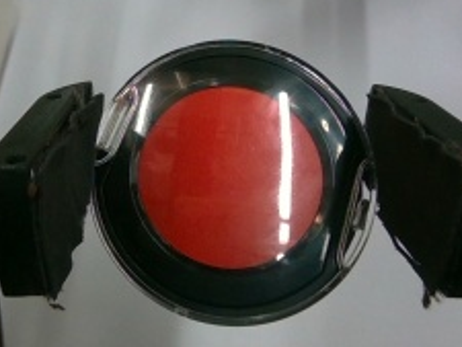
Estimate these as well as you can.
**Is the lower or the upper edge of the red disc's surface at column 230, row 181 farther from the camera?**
upper

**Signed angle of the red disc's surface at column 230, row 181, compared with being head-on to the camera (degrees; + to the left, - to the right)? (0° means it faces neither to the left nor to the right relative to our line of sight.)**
-4

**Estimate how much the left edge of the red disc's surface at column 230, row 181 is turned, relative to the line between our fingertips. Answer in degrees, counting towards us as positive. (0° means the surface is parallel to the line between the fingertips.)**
-1

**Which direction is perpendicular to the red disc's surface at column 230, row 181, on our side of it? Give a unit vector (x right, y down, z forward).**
x=0.07, y=-0.22, z=-0.97

